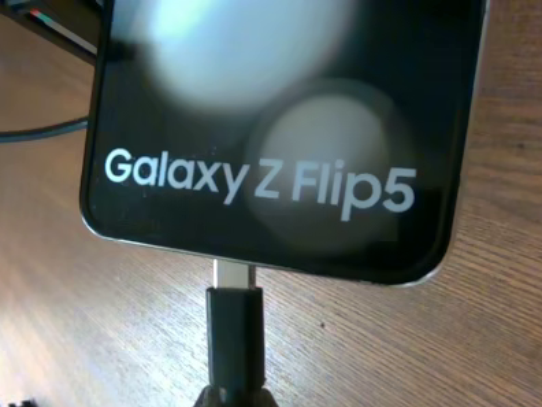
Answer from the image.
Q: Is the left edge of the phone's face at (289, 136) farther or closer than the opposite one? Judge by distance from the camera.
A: Farther
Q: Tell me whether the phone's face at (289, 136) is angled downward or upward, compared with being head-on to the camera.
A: Up
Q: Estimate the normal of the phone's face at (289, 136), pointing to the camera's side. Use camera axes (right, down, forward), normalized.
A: [-0.31, -0.09, -0.95]
